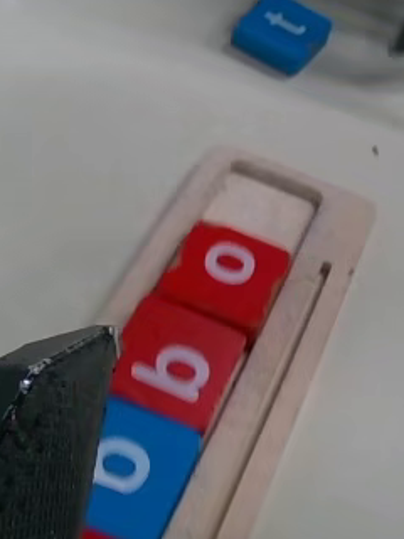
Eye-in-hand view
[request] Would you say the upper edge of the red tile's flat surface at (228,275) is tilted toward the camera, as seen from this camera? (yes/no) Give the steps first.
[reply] Normal (right, down, forward): x=0.11, y=-0.56, z=-0.82
Result: no
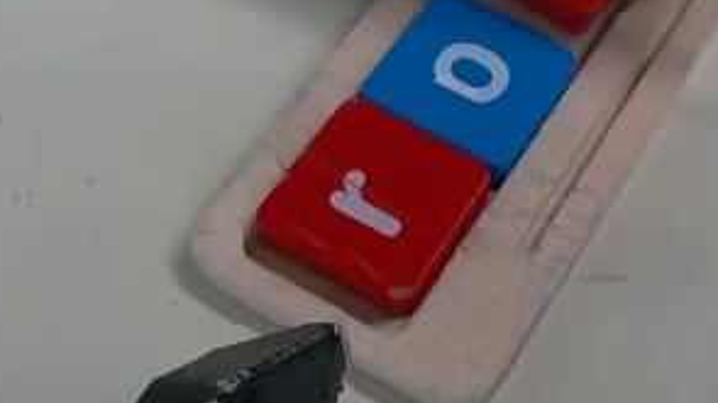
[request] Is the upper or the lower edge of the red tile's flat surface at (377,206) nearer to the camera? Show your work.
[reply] Normal (right, down, forward): x=-0.07, y=-0.45, z=-0.89
Result: lower
